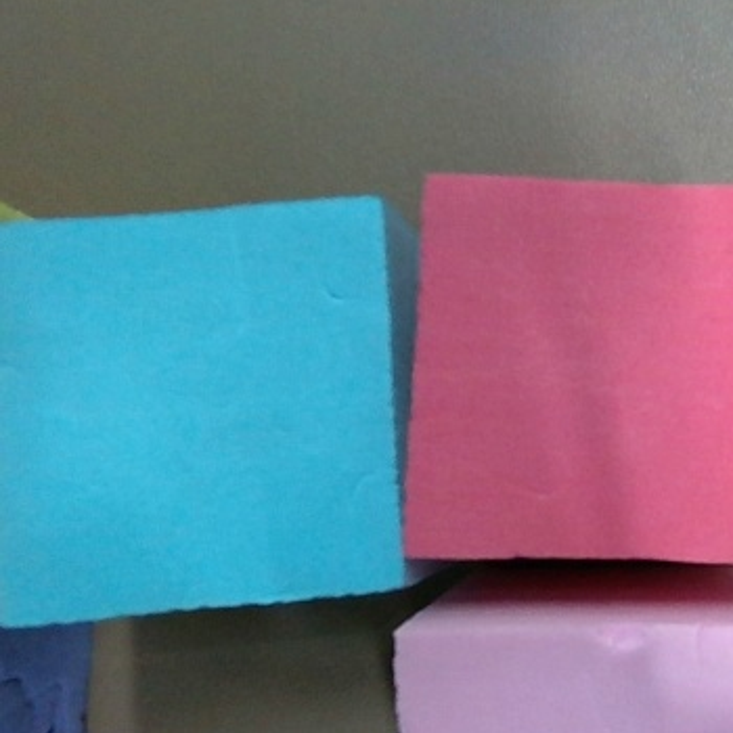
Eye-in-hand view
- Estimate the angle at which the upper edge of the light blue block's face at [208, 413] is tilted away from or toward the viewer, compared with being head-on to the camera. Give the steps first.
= Normal (right, down, forward): (-0.29, -0.15, -0.94)
Result: away from the viewer by 6 degrees
